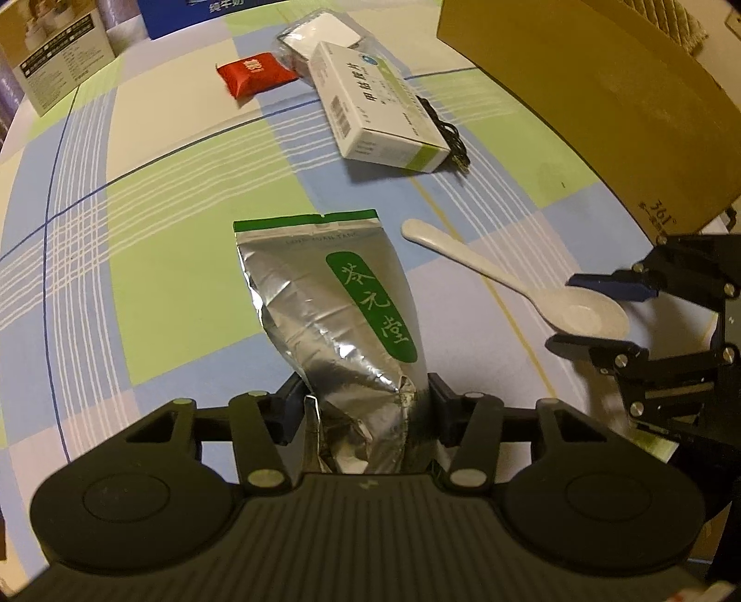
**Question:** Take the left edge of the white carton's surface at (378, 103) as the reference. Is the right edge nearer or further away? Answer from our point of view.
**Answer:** further away

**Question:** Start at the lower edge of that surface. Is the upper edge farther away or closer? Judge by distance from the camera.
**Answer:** farther away

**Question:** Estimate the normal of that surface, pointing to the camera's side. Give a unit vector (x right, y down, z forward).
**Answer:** (0.47, -0.42, -0.78)

